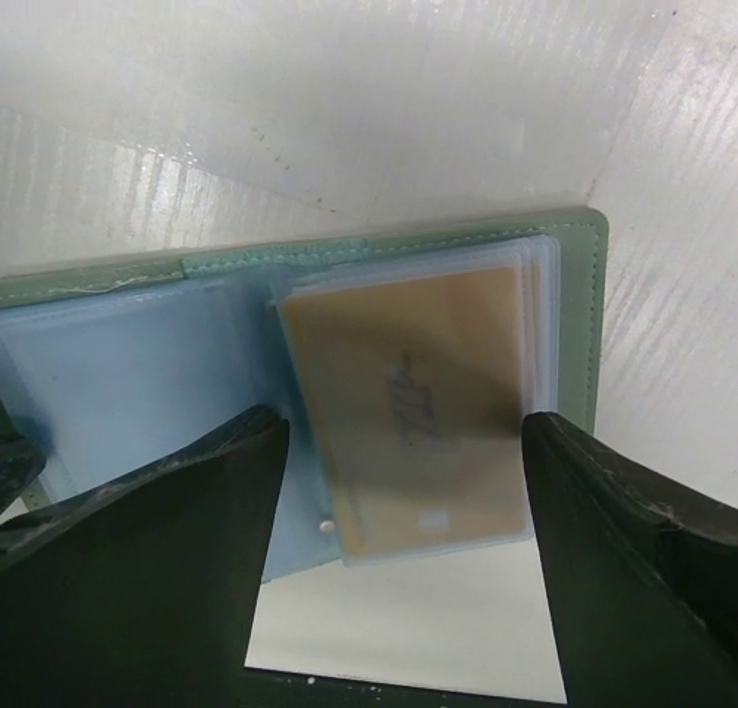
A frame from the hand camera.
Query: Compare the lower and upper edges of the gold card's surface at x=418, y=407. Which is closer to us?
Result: Upper
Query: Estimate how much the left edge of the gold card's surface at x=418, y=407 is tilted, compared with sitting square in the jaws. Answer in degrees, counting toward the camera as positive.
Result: 7
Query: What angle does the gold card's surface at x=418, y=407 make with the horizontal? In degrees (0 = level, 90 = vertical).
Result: 1 degree
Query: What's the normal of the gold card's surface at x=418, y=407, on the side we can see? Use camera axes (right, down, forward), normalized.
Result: (0.05, 0.46, -0.88)
